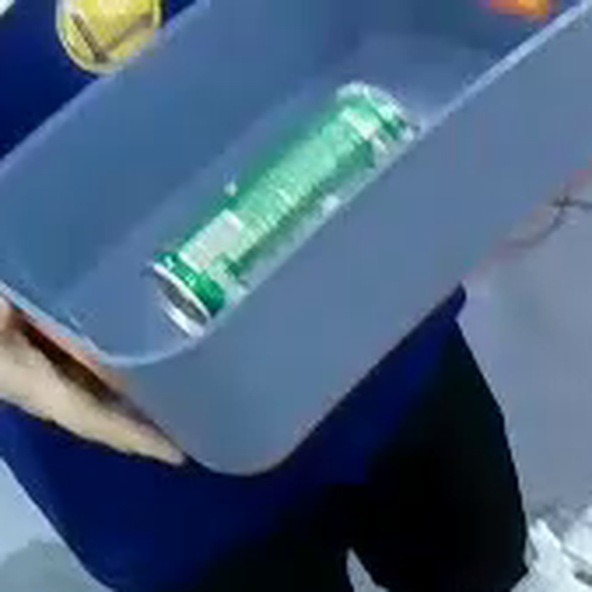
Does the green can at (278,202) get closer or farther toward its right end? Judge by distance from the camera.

farther

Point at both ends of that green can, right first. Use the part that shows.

(396,101) and (164,308)

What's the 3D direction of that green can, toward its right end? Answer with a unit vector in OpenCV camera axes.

[0.71, -0.68, 0.21]

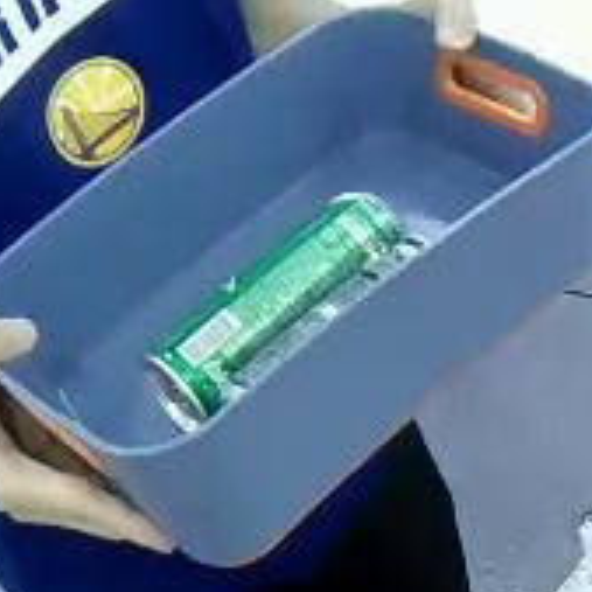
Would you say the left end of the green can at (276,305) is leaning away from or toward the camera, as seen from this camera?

toward

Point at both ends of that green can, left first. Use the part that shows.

(164,405) and (392,210)

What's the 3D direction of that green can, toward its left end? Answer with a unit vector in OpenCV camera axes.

[-0.74, 0.62, -0.25]

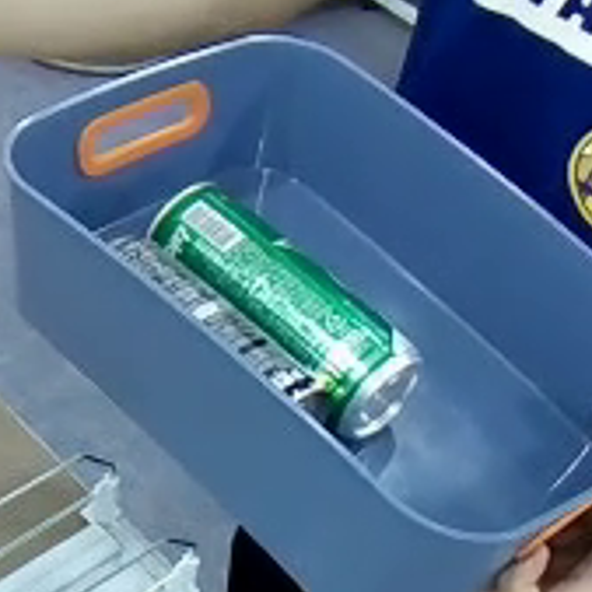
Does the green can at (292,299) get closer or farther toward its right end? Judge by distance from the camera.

closer

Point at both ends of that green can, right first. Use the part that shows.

(408,404) and (172,198)

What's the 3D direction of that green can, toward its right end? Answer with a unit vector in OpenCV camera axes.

[0.69, 0.62, -0.38]

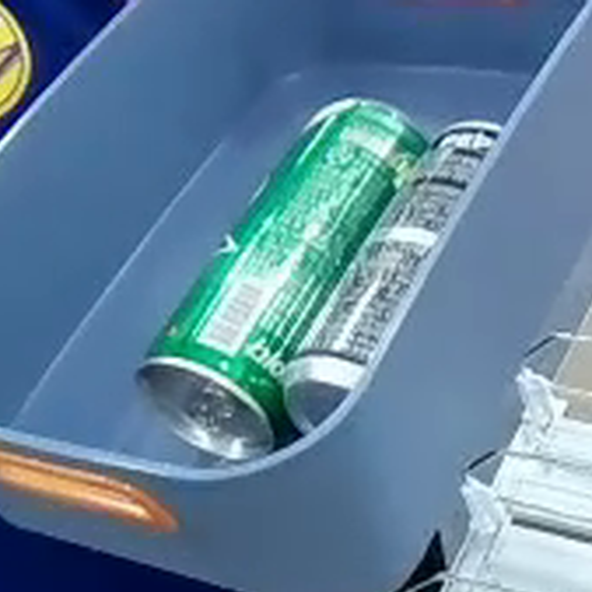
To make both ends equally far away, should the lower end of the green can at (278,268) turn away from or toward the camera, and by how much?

turn it 27 deg away from the camera

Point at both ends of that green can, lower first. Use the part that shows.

(179,437) and (384,103)

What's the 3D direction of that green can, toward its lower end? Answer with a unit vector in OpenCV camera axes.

[-0.45, 0.78, -0.44]

